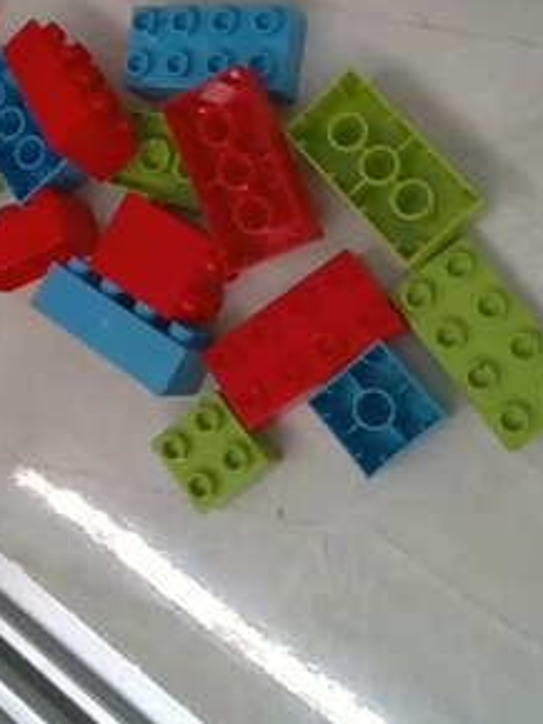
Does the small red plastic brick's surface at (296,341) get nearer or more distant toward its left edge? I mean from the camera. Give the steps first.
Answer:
Normal (right, down, forward): x=-0.28, y=-0.02, z=-0.96
Result: More distant
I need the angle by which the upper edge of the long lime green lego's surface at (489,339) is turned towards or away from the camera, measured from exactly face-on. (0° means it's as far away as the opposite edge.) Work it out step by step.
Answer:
Normal (right, down, forward): x=-0.28, y=-0.04, z=-0.96
Result: Away from the camera by 4 deg
